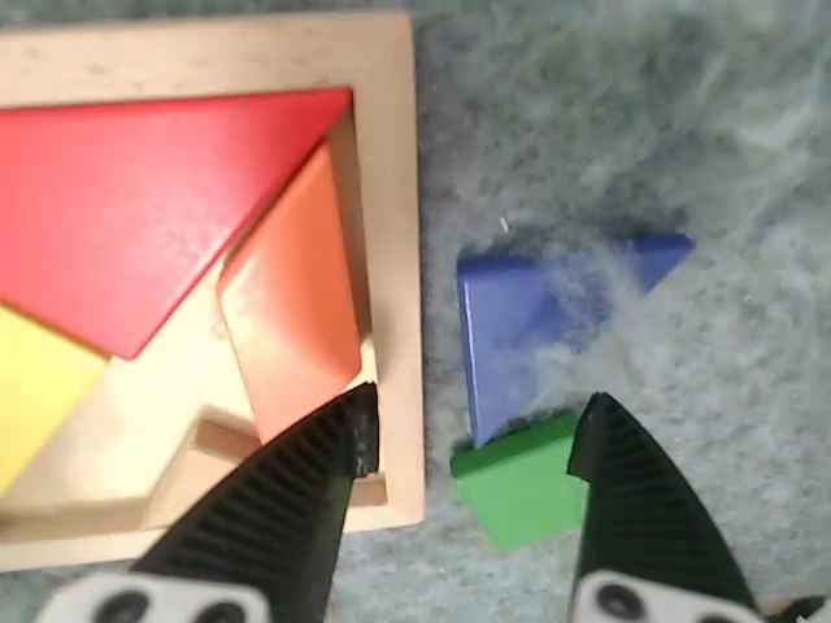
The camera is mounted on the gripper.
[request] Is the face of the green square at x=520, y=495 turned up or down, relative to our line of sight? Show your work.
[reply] Normal (right, down, forward): (0.07, 0.55, -0.83)
Result: Down
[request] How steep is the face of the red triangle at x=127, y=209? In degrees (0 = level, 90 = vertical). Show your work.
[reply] Normal (right, down, forward): (0.10, 0.55, -0.83)
Up: (0.09, 0.55, -0.83)
Result: 0°
